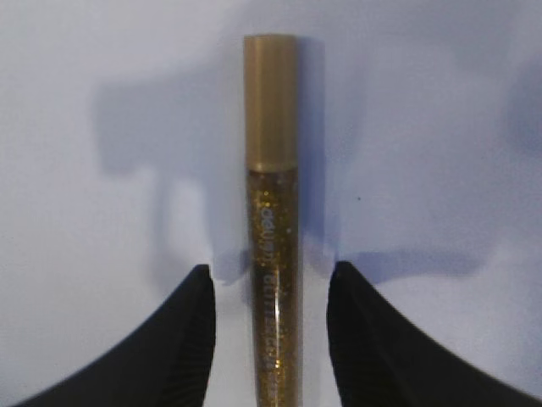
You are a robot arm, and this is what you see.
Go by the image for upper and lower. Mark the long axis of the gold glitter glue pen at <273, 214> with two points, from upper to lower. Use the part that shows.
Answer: <266, 35> and <279, 406>
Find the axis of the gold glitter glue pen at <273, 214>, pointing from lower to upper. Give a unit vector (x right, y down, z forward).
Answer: [-0.03, -0.93, -0.36]
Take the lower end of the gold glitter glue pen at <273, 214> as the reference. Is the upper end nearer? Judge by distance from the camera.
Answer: yes
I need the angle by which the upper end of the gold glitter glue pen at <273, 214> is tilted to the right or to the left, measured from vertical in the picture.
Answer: to the left by 2°
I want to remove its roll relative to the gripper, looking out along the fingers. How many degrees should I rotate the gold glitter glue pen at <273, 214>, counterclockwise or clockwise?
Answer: turn it clockwise by 2°
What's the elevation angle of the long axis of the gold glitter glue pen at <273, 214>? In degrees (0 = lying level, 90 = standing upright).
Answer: 2°
